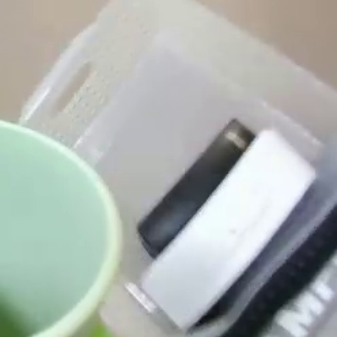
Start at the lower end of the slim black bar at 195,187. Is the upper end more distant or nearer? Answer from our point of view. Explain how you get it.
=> Ends: upper 245,125; lower 141,246
Axis, lower to upper (right, down, forward): [0.66, -0.71, 0.25]
Result: More distant.
